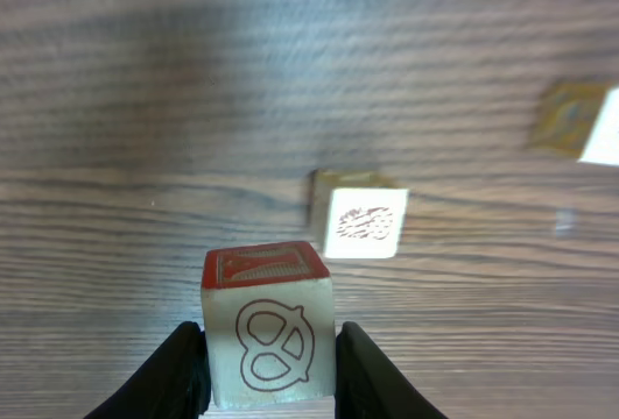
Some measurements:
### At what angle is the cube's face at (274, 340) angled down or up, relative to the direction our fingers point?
Up by 18°

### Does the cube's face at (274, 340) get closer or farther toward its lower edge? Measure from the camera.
Farther

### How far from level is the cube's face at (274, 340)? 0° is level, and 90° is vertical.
13°

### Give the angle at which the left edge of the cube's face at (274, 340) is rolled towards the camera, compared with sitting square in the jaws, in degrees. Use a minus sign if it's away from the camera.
2

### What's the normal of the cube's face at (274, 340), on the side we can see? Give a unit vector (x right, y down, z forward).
x=0.16, y=0.13, z=-0.98

